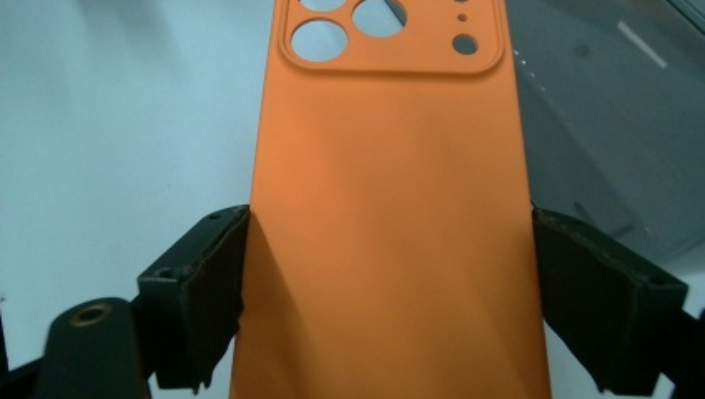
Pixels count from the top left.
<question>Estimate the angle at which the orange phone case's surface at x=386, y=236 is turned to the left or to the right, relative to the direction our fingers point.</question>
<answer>left by 2 degrees</answer>
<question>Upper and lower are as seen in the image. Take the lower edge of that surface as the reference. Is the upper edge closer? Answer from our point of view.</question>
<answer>no</answer>
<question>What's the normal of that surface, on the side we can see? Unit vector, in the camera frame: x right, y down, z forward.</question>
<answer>x=-0.02, y=-0.26, z=-0.97</answer>
